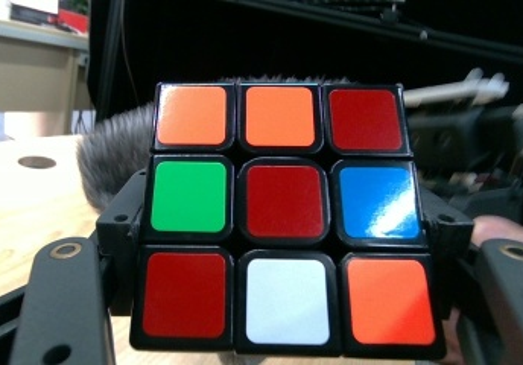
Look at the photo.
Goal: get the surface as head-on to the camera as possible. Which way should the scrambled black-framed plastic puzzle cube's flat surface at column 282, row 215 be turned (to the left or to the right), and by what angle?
turn it 5 degrees left
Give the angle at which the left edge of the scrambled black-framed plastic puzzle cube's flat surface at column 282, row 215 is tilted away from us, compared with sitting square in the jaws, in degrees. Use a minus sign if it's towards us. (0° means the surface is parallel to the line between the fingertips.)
4
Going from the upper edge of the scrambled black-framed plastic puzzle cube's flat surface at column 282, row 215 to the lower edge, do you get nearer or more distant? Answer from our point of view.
nearer
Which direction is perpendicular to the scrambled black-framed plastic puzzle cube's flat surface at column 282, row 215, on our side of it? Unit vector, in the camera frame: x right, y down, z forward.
[0.02, -0.28, -0.96]
